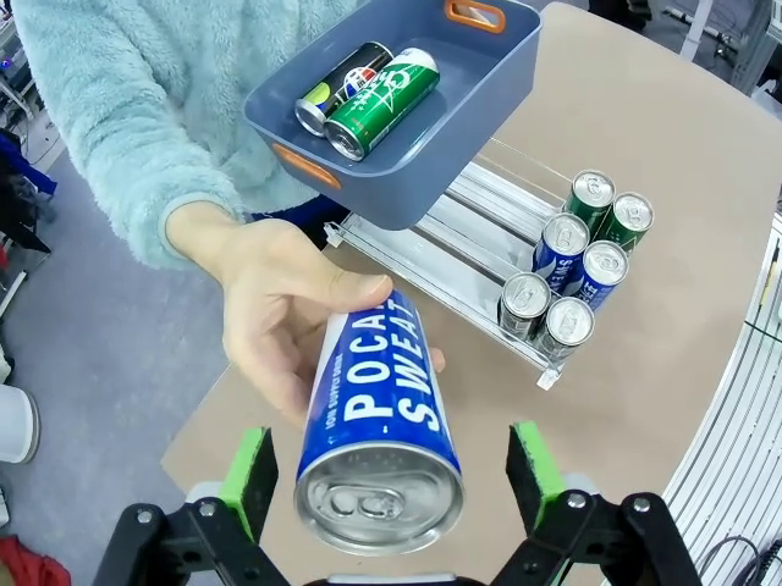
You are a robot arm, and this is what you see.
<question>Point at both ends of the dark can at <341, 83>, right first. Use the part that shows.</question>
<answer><384, 45> and <299, 122></answer>
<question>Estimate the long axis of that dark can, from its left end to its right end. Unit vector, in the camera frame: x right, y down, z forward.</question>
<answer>[0.61, -0.77, 0.20]</answer>
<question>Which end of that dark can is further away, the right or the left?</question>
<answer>right</answer>
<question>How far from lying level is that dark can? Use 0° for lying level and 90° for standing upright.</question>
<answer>2°</answer>
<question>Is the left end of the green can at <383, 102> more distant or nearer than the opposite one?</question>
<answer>nearer</answer>
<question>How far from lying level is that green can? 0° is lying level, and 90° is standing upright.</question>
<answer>1°</answer>
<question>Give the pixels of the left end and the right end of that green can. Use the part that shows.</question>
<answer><336, 149> and <432, 56></answer>
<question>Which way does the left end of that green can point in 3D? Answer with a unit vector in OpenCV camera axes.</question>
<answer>[-0.61, 0.77, -0.18]</answer>
